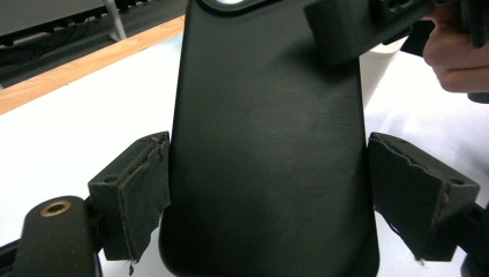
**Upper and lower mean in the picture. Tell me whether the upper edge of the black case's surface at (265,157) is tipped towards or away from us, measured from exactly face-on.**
away

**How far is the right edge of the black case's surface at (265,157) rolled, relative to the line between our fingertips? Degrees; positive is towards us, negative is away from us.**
5

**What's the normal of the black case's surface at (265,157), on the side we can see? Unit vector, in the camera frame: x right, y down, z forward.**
[-0.08, -0.26, -0.96]

